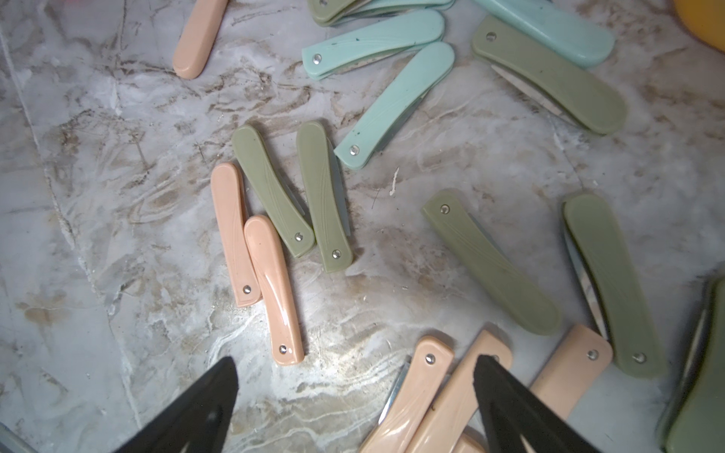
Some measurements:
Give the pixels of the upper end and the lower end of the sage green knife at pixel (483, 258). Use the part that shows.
(430, 199) and (551, 333)
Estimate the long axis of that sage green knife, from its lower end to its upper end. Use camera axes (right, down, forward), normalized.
(-0.65, -0.74, 0.15)
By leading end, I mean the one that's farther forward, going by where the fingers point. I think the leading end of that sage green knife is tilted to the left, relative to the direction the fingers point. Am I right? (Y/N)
Y
